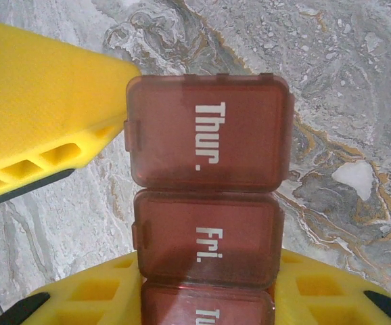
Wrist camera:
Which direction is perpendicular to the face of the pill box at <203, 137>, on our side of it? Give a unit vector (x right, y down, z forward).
x=-0.17, y=0.23, z=-0.96
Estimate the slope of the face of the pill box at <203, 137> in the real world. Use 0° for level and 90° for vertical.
24 degrees.
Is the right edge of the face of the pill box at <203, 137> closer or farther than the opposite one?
Closer.
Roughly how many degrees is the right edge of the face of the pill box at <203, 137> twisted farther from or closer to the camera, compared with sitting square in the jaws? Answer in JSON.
{"direction": "closer", "degrees": 9}
